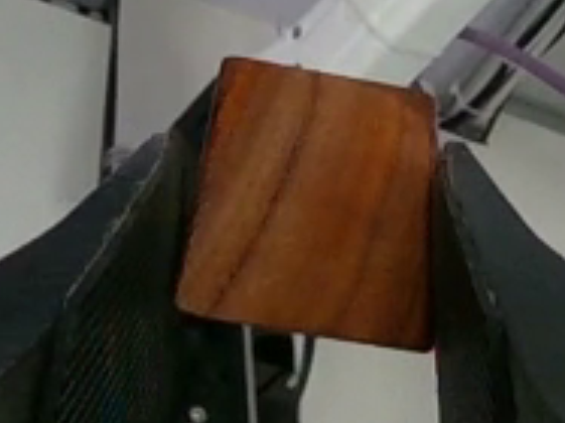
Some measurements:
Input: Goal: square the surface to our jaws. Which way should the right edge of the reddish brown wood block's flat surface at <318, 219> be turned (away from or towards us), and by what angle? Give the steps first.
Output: Normal (right, down, forward): [0.13, -0.56, -0.82]
Line between the fingertips: [1.00, 0.02, -0.06]
Result: turn it 10 deg towards us
